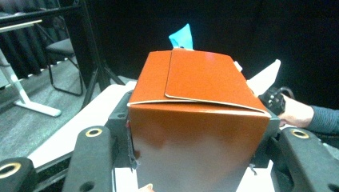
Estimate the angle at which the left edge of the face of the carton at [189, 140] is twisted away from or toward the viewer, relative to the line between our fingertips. away by 2°
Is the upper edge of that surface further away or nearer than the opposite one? nearer
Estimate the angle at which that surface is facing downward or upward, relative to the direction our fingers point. down by 11°
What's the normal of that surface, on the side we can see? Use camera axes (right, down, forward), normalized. [-0.03, 0.48, -0.88]
